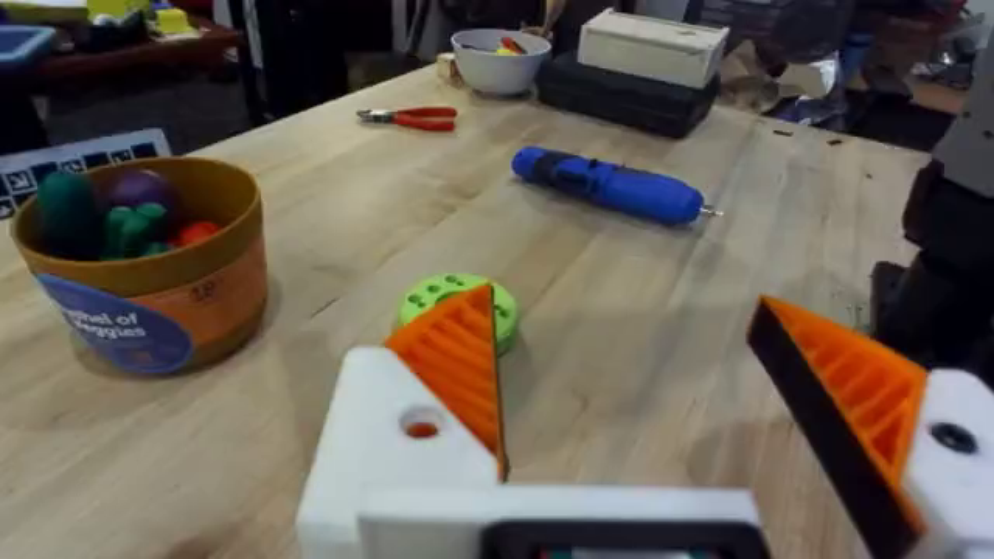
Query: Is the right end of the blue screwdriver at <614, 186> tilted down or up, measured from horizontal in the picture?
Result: Down.
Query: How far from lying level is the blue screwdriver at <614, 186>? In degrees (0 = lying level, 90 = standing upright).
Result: 1°.
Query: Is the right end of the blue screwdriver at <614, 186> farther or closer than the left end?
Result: Closer.
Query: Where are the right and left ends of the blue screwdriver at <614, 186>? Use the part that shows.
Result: <720, 217> and <513, 156>
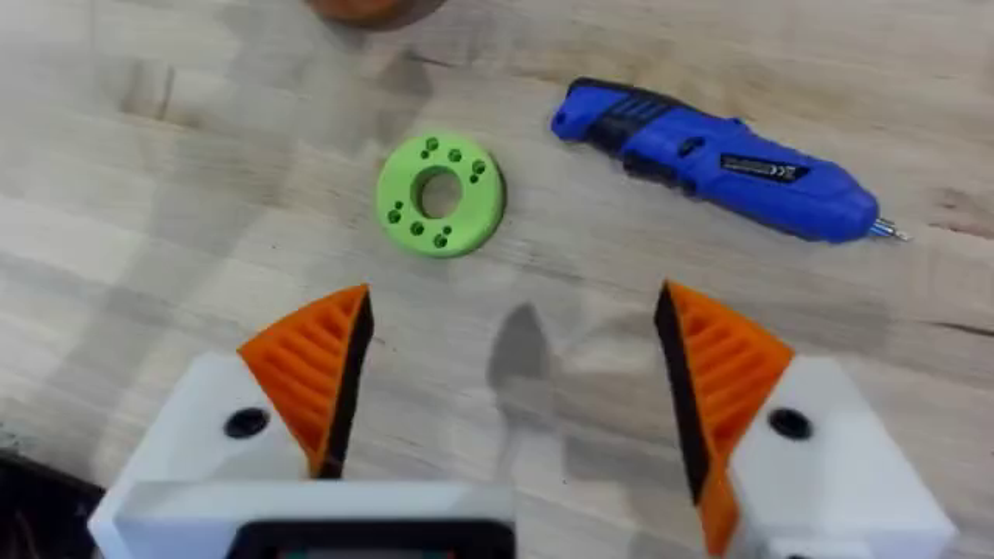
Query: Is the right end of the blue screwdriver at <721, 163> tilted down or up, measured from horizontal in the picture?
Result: Down.
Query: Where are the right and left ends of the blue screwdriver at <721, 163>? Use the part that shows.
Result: <908, 240> and <561, 98>
